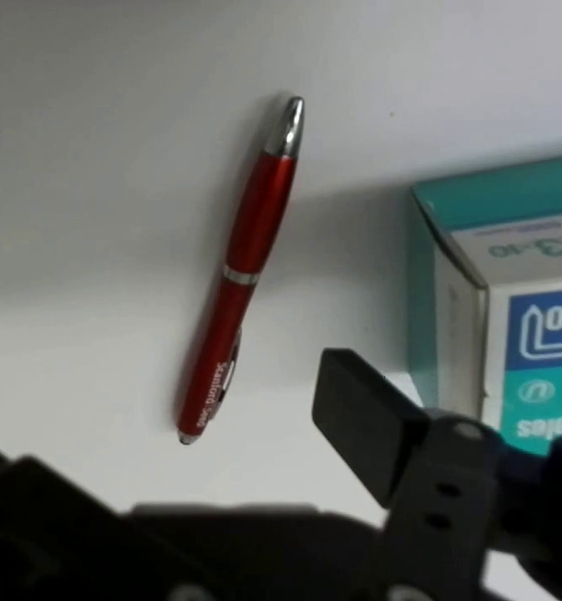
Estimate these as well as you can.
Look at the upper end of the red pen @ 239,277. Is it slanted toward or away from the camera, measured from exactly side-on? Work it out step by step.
Ends: upper 298,96; lower 185,444
Axis, lower to upper (right, down, forward): x=0.28, y=-0.82, z=-0.50
Result: toward
